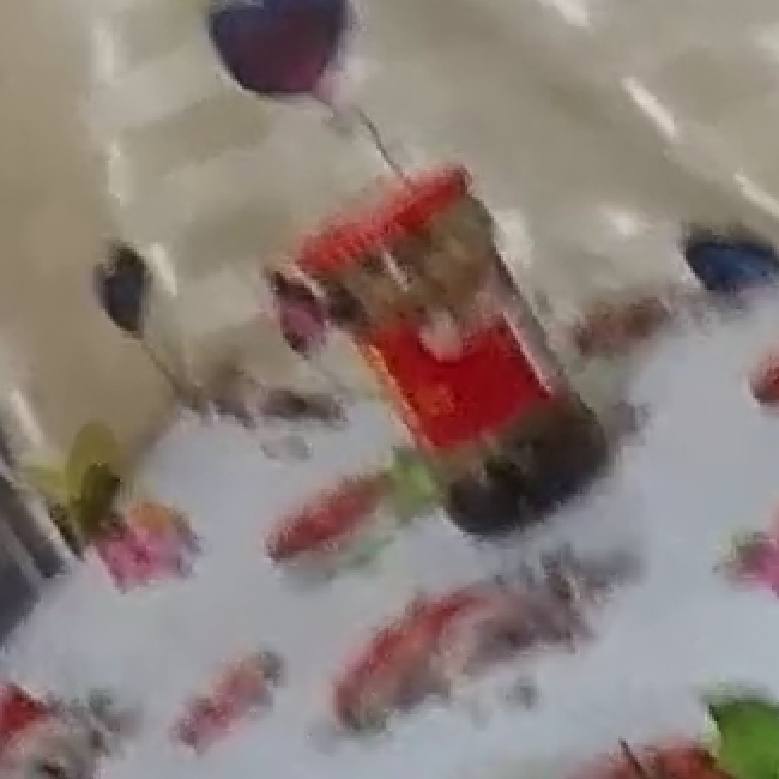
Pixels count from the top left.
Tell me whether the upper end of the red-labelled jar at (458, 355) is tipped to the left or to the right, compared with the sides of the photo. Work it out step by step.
Ends: upper (364, 200); lower (554, 511)
Result: Left.
